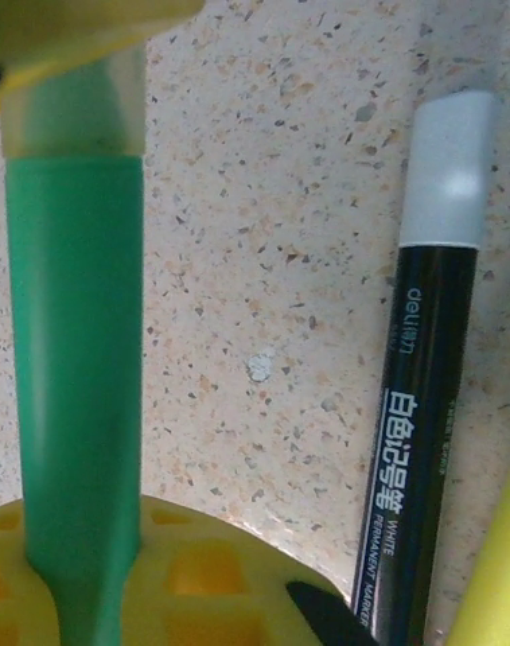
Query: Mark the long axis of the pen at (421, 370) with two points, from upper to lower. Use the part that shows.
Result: (460, 91) and (382, 645)
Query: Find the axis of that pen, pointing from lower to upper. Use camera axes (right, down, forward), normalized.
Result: (0.11, -0.99, -0.04)
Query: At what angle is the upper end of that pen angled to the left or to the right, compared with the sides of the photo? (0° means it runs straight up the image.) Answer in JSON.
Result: {"direction": "right", "degrees": 8}
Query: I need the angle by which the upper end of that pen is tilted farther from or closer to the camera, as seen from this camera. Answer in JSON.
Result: {"direction": "closer", "degrees": 6}
